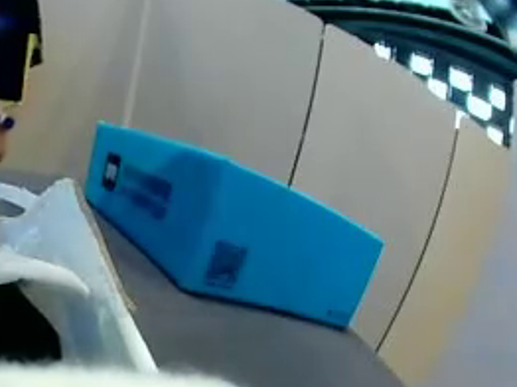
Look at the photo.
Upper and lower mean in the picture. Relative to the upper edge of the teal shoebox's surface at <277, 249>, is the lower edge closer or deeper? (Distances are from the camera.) Deeper
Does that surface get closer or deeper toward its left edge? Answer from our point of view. Closer
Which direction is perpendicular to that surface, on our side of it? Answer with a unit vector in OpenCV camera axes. [0.60, 0.26, -0.76]
